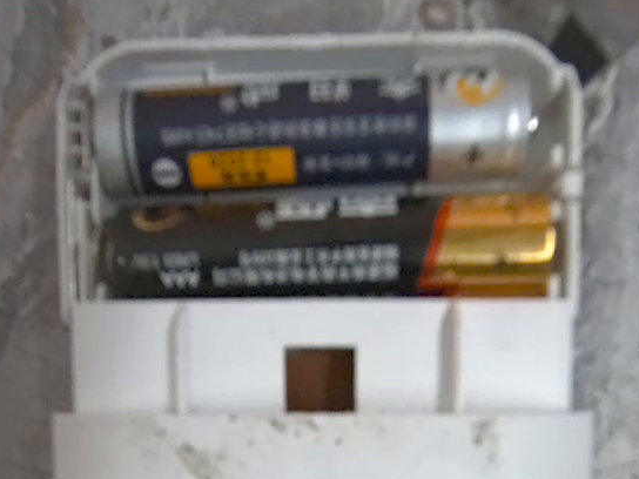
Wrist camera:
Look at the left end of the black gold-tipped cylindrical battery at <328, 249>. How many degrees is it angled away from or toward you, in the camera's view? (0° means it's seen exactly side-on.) 0 degrees
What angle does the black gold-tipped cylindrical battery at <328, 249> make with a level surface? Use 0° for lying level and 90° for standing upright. 0 degrees
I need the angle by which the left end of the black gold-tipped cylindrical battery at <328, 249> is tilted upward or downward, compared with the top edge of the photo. 0 degrees
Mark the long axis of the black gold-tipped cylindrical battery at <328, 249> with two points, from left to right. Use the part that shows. <96, 251> and <559, 248>
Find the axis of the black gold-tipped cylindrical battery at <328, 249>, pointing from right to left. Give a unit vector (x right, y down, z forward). [-1.00, 0.01, 0.02]
